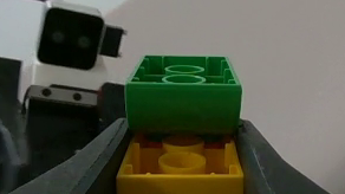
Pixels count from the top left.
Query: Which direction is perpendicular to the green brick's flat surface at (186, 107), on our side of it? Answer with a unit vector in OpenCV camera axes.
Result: (-0.05, 0.26, -0.96)
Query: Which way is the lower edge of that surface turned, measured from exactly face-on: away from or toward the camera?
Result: Away.
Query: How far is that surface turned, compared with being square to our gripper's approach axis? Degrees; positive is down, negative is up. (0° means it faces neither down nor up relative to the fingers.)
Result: -38
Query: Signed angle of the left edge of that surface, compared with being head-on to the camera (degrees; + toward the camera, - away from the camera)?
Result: -1
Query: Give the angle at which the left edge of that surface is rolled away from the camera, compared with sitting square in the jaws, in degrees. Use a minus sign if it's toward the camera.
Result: -1
